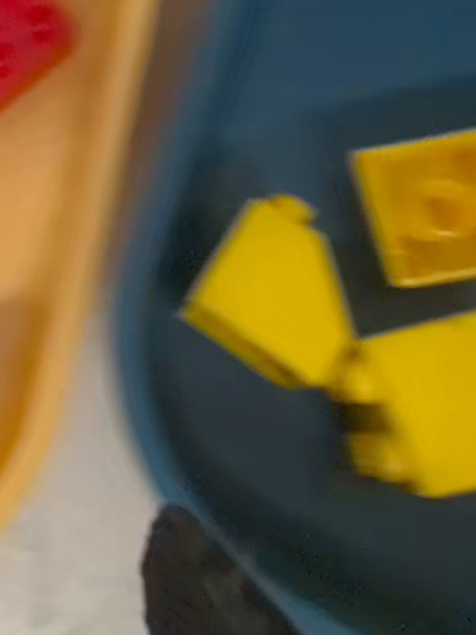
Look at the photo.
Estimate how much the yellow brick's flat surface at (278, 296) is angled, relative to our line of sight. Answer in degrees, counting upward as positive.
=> 5
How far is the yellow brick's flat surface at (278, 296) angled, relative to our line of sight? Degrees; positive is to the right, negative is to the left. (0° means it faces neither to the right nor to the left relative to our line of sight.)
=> 15
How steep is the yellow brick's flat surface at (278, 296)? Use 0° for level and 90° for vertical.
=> 4°
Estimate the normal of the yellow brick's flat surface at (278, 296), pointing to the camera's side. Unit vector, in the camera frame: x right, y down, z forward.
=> [0.21, -0.05, -0.98]
